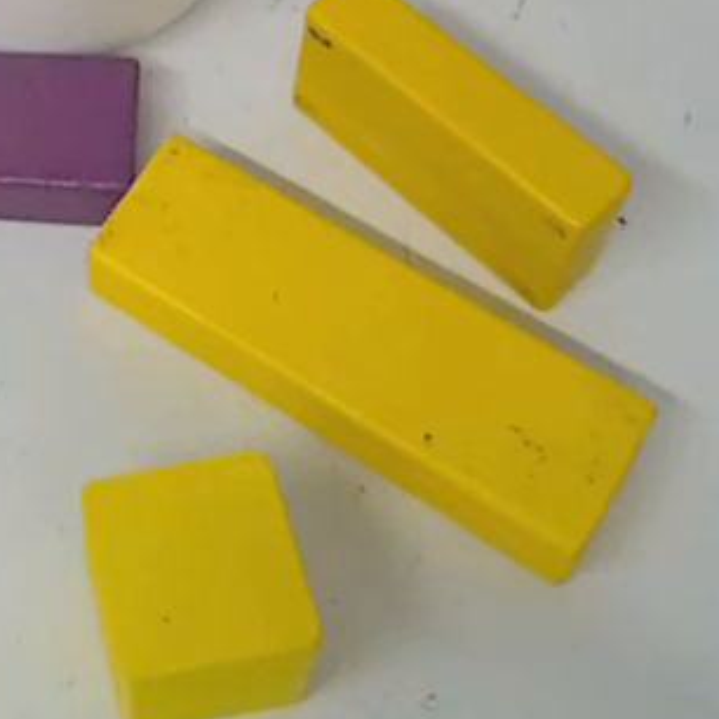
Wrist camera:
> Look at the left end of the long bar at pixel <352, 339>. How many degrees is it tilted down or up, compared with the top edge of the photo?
up by 32 degrees
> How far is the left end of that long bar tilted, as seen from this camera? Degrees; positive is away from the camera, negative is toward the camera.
4
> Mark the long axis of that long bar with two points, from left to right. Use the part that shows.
<120, 196> and <616, 501>
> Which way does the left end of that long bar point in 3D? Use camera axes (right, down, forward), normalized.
x=-0.85, y=-0.52, z=0.06
